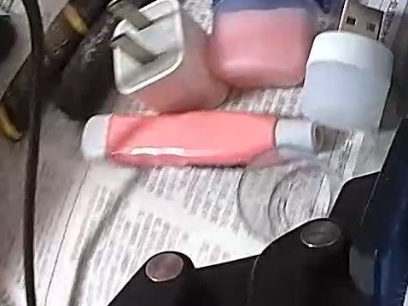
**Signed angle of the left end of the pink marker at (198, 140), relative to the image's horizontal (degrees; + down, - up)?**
1

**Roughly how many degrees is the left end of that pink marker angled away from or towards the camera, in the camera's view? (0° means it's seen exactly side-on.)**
34 degrees away

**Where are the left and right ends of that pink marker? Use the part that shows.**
(80, 139) and (318, 136)

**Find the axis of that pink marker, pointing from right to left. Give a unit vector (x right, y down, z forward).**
(-0.85, 0.03, 0.52)

